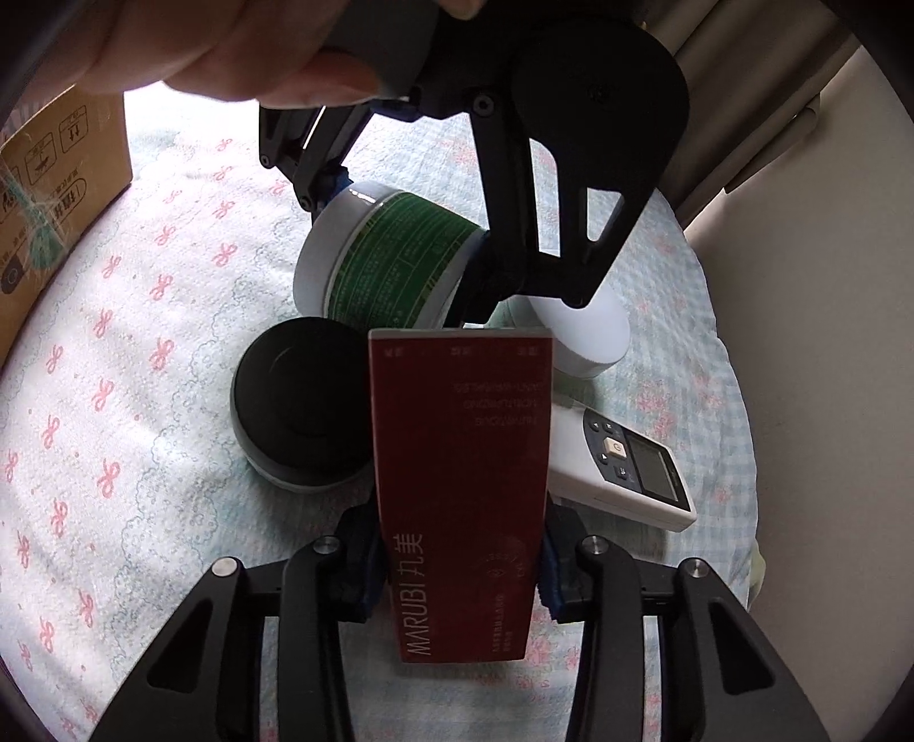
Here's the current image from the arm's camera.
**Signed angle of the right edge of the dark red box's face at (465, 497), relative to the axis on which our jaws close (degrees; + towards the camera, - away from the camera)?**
-1

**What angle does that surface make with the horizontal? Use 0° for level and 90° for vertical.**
35 degrees.

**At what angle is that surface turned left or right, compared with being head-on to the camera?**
Right by 3 degrees.

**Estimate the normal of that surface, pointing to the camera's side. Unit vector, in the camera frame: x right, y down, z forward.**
x=0.02, y=0.07, z=-1.00

